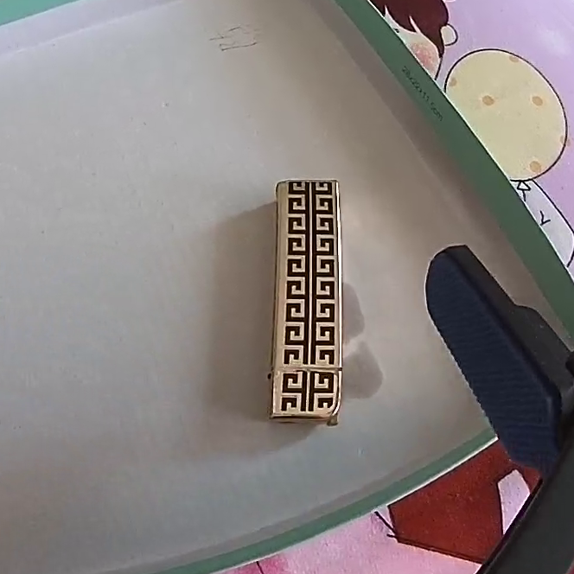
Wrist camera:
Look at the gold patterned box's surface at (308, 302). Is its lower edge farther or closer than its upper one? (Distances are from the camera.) closer
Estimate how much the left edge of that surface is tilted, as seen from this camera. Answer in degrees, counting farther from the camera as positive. -6
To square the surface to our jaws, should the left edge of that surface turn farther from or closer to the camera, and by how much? turn it closer to the camera by 5°
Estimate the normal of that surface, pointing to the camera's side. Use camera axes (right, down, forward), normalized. (0.06, -0.31, -0.95)
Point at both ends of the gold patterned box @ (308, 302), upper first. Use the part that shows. (307, 179) and (306, 424)
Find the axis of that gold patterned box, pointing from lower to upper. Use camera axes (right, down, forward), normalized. (0.00, -0.95, 0.31)
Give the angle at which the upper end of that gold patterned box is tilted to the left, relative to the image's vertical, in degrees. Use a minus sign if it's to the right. 0
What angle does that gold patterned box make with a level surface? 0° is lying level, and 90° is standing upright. 0°
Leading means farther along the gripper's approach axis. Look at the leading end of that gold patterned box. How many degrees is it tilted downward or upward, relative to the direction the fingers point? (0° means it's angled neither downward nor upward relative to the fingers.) upward by 36°
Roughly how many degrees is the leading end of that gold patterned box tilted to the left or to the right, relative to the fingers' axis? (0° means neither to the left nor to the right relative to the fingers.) to the right by 6°
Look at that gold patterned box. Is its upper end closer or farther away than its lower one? farther away
